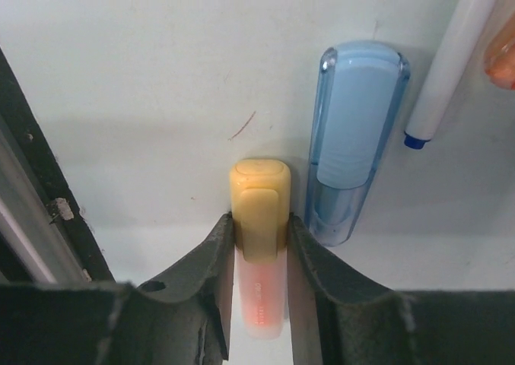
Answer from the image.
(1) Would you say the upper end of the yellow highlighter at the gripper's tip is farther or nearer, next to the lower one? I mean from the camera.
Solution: nearer
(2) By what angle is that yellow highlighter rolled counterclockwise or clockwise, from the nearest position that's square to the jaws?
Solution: counterclockwise by 1 degree
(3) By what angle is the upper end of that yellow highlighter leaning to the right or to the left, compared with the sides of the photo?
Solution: to the left by 1 degree
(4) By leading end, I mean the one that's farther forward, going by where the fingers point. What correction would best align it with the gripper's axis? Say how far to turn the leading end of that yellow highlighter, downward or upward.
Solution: turn it downward by 73 degrees
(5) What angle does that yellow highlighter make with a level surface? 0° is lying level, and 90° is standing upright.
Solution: 2 degrees
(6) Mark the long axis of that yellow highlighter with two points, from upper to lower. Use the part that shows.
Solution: (260, 159) and (263, 338)
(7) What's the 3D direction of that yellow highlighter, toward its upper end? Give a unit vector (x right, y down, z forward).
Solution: x=-0.02, y=-0.82, z=-0.57
